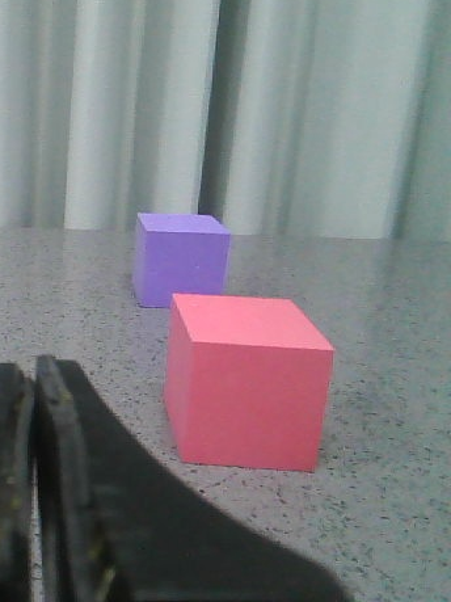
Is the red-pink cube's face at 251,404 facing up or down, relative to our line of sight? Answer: Down.
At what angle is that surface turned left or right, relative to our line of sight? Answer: Right by 13 degrees.
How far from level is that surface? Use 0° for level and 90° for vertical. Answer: 89 degrees.
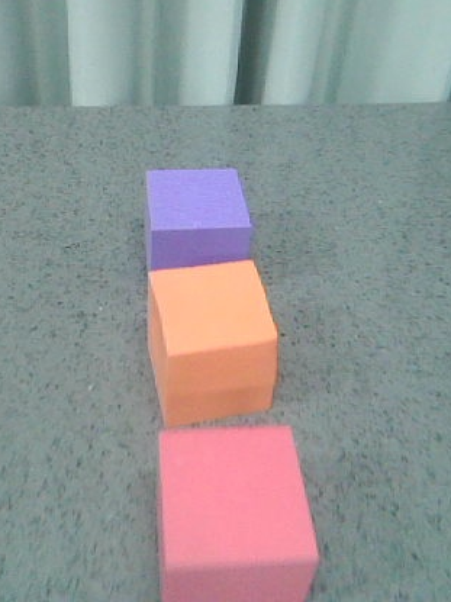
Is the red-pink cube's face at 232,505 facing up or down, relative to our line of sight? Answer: Up.
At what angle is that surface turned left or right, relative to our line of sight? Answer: Right by 5 degrees.
